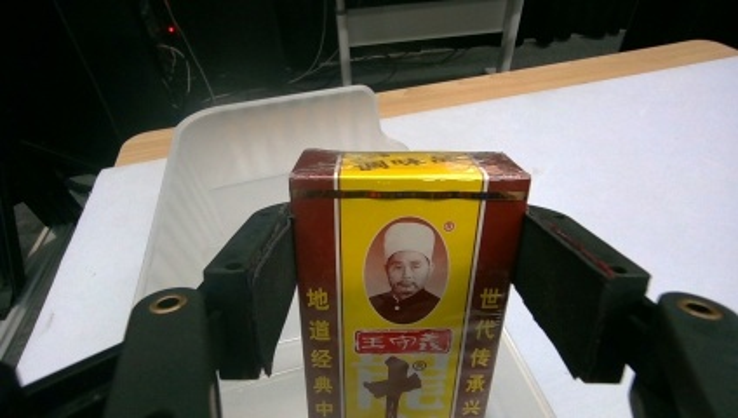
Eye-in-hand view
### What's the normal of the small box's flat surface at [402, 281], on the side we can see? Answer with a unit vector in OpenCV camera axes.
(0.01, 0.29, -0.96)

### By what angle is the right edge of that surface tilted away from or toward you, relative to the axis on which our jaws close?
0 deg.

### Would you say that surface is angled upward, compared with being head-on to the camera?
Nope.

